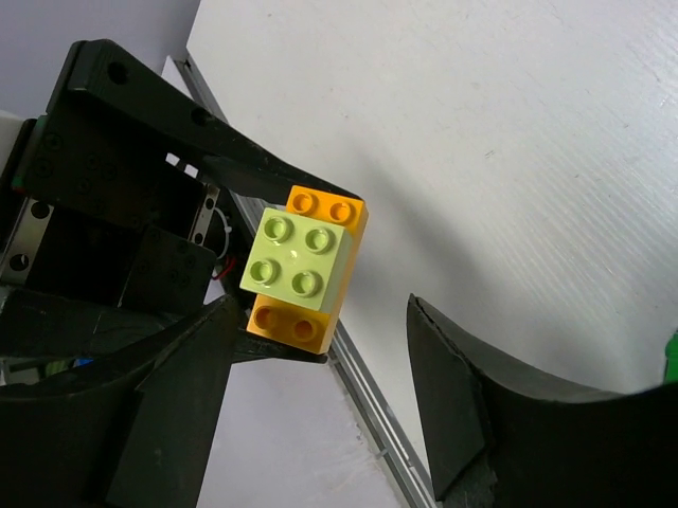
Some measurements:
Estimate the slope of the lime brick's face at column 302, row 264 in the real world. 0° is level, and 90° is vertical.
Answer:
39 degrees.
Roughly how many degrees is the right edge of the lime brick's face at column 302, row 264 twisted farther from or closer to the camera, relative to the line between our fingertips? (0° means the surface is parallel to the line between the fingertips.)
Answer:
Closer by 8 degrees.
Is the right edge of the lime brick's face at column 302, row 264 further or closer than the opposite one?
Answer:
Closer.
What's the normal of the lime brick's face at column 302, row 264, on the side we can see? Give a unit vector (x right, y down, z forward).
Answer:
x=-0.13, y=-0.12, z=-0.98
